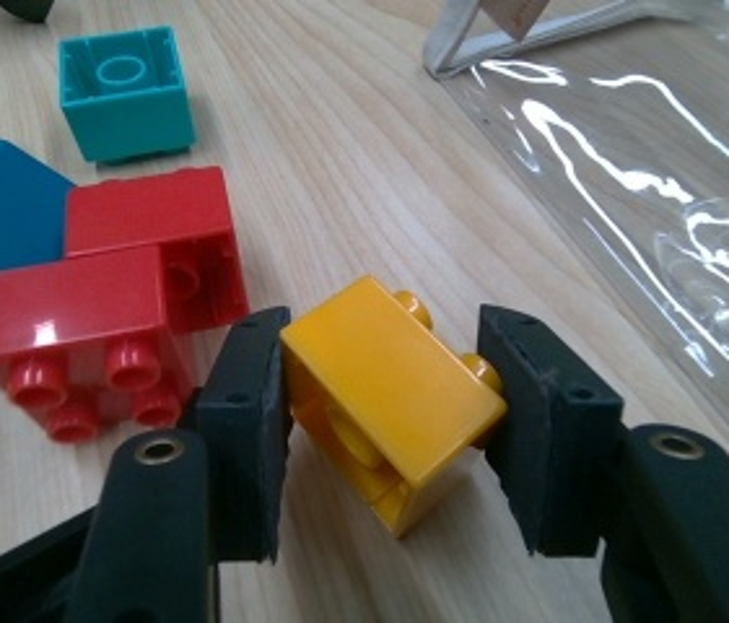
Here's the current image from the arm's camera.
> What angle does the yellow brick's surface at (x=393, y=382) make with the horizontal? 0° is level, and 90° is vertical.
2 degrees
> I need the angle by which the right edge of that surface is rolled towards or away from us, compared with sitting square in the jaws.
1 degree away
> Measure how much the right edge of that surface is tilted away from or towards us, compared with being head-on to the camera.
7 degrees away
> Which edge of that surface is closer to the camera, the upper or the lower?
lower
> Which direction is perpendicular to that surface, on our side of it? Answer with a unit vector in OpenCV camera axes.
x=0.07, y=-0.53, z=-0.84
